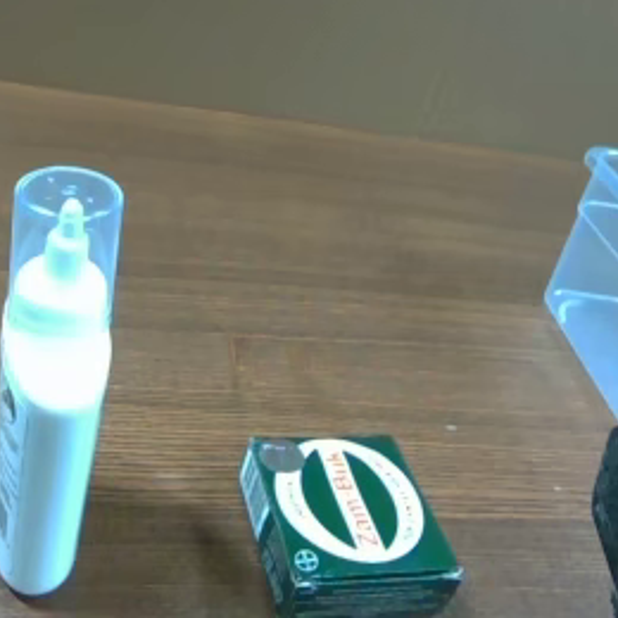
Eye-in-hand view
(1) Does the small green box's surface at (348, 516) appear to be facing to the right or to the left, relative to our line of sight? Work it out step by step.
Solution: Normal (right, down, forward): (0.24, -0.79, -0.57)
Result: to the right
